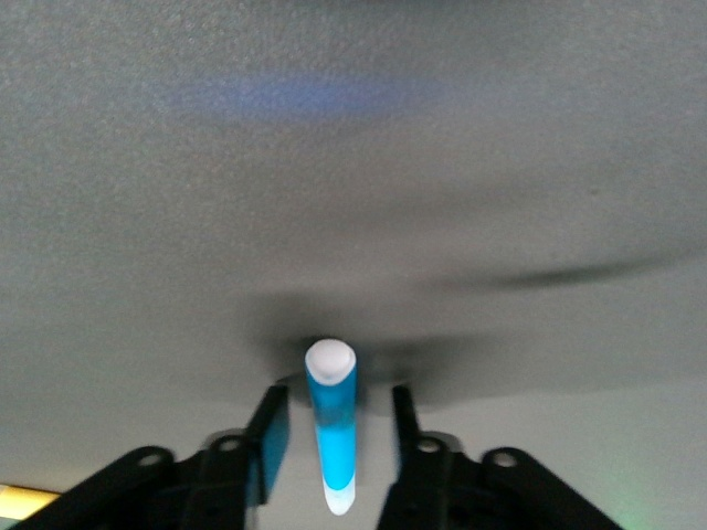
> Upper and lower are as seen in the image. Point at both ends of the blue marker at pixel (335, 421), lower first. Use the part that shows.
(342, 514) and (328, 339)
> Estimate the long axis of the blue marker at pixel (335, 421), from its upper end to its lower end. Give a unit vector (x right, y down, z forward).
x=0.01, y=0.76, z=0.65
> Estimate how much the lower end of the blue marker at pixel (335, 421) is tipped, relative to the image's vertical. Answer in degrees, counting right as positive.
5
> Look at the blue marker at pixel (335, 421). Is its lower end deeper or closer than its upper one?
Deeper.
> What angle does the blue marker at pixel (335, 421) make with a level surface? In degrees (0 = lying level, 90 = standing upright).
3 degrees.
